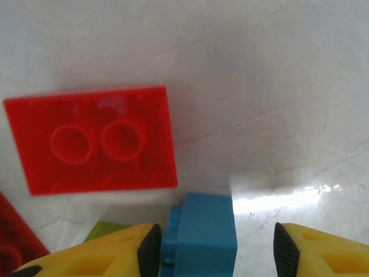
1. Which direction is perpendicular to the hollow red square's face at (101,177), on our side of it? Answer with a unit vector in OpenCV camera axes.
x=-0.08, y=0.33, z=-0.94
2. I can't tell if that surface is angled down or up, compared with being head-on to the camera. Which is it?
Down
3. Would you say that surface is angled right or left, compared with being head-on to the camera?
Left
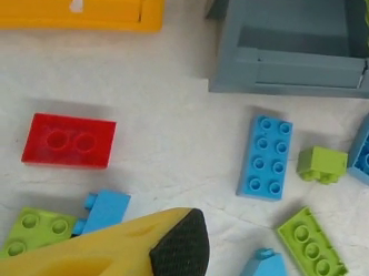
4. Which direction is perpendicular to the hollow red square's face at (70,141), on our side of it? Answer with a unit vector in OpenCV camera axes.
x=0.16, y=-0.10, z=-0.98
